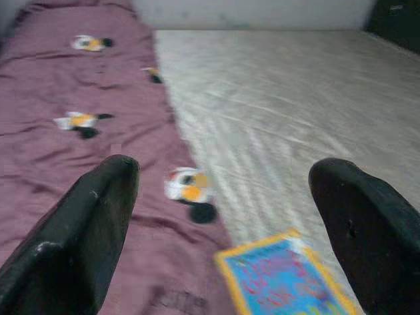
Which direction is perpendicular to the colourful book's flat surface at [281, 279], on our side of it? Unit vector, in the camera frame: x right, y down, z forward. (0.16, -0.77, -0.62)
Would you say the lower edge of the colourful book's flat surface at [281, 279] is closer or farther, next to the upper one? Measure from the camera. Closer.
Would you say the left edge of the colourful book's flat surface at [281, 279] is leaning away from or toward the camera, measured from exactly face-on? Toward.
